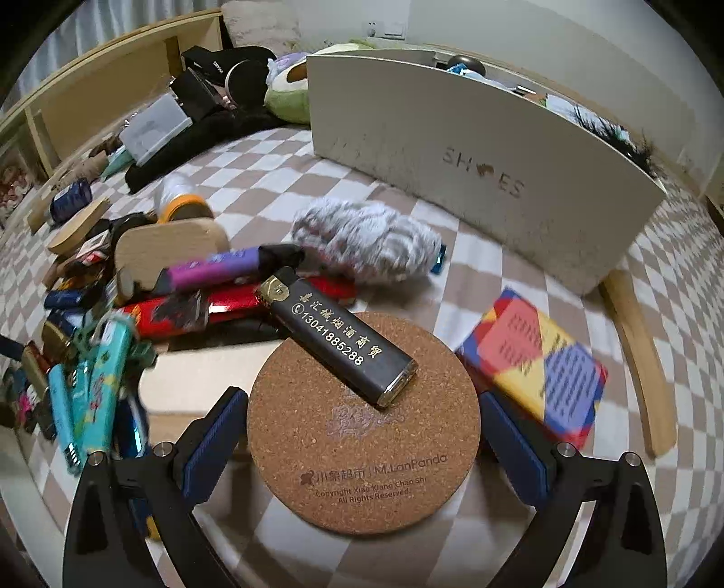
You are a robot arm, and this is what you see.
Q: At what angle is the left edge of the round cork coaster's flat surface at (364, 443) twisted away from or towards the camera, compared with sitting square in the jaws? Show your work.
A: Normal (right, down, forward): [0.00, -0.62, -0.79]
Line between the fingertips: [1.00, 0.00, -0.01]
Result: Towards the camera by 1°
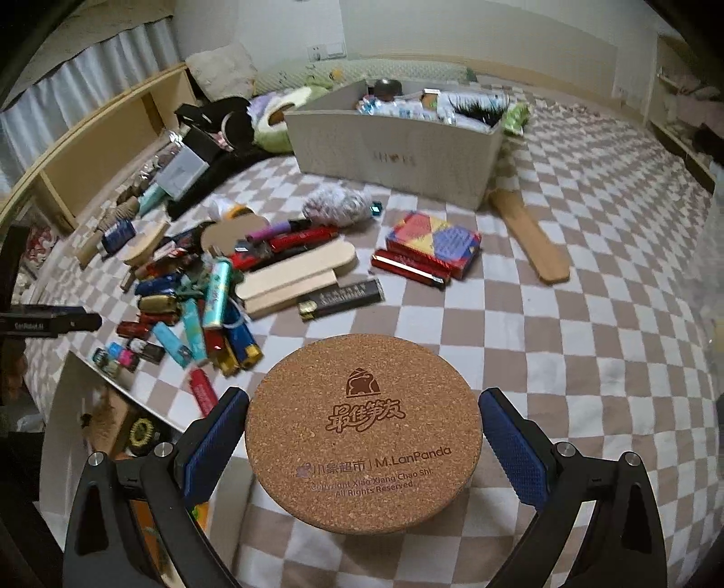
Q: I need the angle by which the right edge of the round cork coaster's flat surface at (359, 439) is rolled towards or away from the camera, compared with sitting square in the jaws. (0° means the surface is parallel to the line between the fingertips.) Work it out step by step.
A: Normal (right, down, forward): [-0.03, -0.73, -0.68]
Line between the fingertips: [1.00, 0.00, -0.01]
Result: Towards the camera by 2°
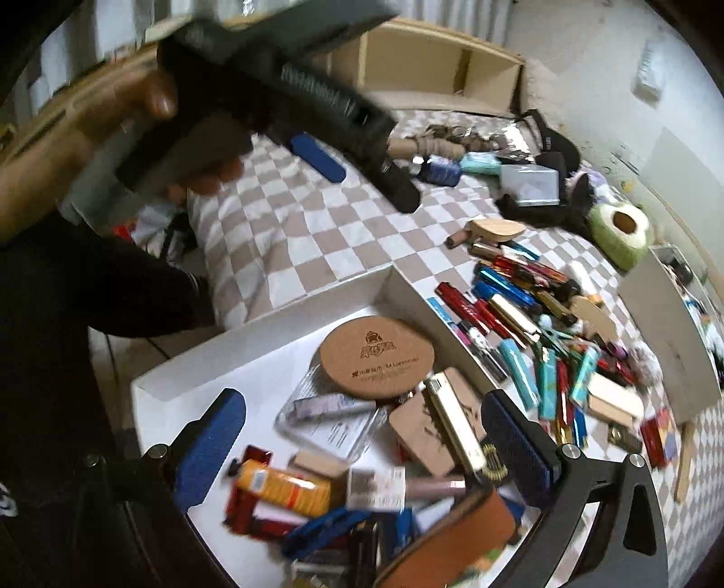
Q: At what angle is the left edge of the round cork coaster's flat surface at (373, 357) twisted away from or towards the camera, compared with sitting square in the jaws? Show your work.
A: Normal (right, down, forward): [-0.02, -0.83, -0.55]
Line between the fingertips: [1.00, 0.00, -0.01]
Result: Away from the camera by 1°
